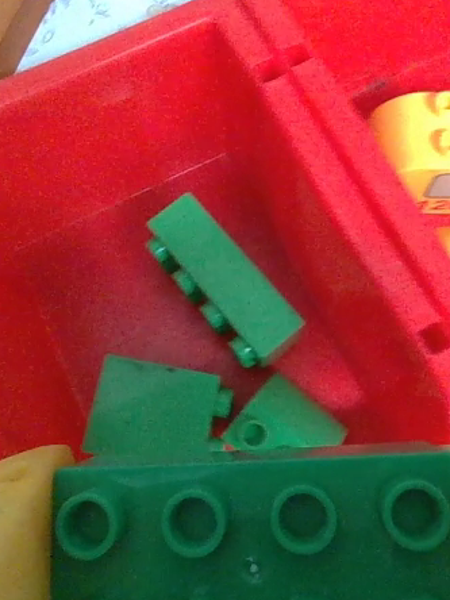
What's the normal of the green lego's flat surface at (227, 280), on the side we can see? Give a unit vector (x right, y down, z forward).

[-0.09, -0.24, -0.97]

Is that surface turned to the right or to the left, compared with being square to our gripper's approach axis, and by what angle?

2° left.

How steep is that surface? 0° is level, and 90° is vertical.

1°.

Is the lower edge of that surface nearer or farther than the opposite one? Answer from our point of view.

Nearer.

